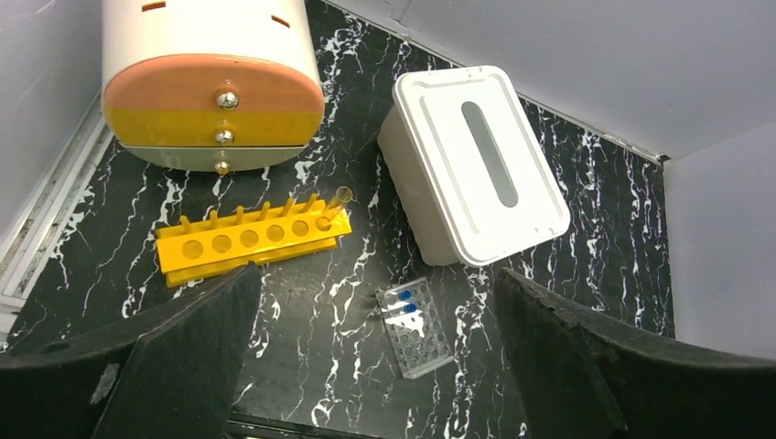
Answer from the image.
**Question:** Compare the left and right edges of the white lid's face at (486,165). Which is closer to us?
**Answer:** left

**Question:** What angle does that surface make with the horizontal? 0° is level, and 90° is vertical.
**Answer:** 0 deg

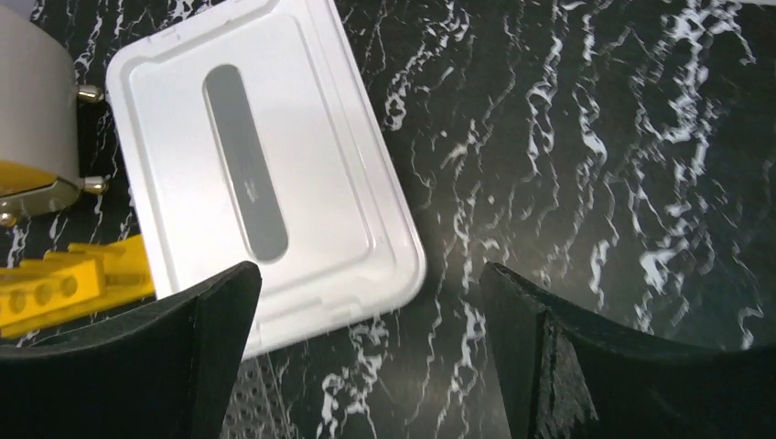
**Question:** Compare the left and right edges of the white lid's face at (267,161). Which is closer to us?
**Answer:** right

